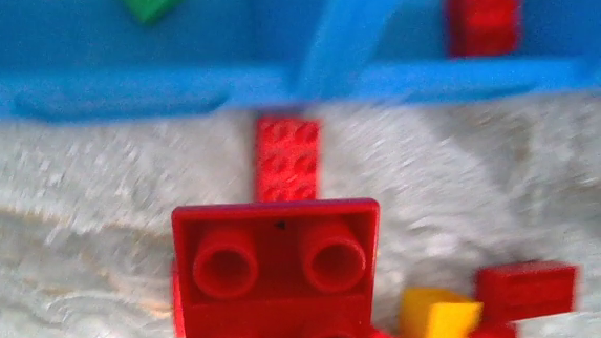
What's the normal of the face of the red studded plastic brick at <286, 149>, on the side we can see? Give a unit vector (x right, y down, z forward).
x=0.29, y=0.00, z=-0.96

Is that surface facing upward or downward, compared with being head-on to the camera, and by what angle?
3 degrees up

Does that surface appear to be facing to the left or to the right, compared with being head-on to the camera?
Right

